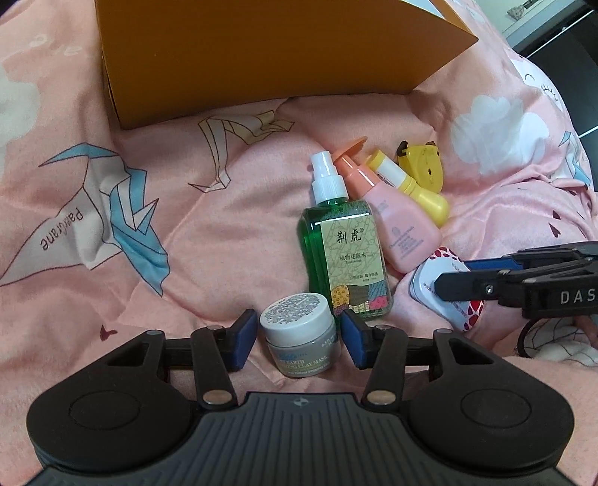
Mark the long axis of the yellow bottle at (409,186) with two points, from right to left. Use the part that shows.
(449,217) and (368,157)
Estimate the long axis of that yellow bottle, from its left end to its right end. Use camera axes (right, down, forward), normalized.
[0.83, 0.56, -0.02]
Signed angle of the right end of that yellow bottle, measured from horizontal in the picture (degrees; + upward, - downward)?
-37
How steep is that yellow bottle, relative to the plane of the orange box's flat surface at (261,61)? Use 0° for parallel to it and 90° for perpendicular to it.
56°
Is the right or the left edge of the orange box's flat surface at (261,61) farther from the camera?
Right
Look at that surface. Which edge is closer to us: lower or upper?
Upper
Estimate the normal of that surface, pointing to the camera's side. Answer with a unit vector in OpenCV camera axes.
[0.38, 0.93, -0.04]
